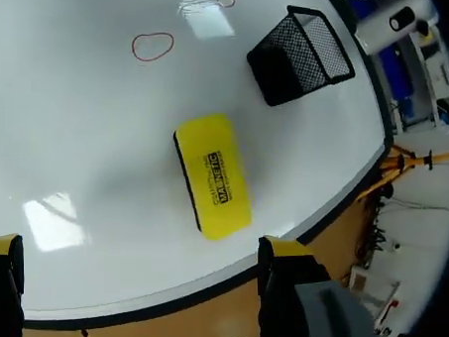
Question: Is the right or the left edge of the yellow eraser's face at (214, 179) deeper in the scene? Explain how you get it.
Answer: Normal (right, down, forward): x=0.39, y=-0.01, z=-0.92
Result: right

